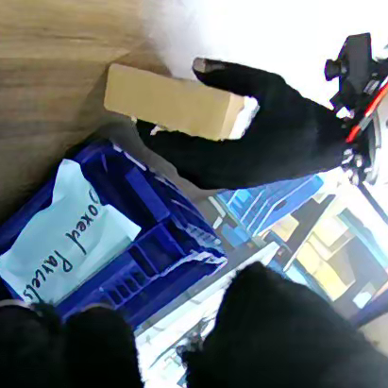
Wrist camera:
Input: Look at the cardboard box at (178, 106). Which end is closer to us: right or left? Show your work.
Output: Ends: left (105, 86); right (251, 127)
Axis, right to left (right, down, forward): x=-0.88, y=-0.33, z=0.35
Result: right
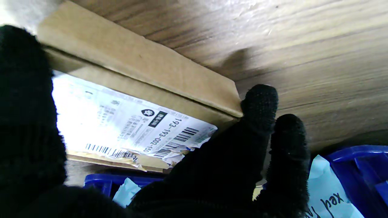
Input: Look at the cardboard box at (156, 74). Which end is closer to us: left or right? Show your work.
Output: Ends: left (39, 24); right (243, 112)
Axis, right to left (right, down, forward): x=-0.85, y=-0.33, z=-0.42
Result: left
